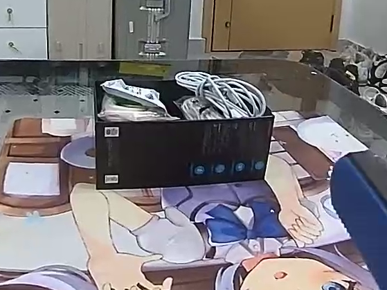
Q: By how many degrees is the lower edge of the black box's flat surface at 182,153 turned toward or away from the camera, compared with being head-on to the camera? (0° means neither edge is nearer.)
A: Away from the camera by 29°
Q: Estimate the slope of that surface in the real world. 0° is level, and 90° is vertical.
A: 90°
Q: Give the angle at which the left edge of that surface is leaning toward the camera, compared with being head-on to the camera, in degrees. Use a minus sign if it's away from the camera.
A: 14
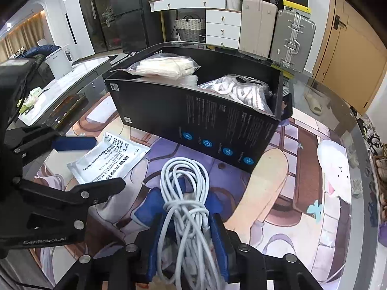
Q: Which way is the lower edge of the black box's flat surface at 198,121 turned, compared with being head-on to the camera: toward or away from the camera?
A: Away from the camera
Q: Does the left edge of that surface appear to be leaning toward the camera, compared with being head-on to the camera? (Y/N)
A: N
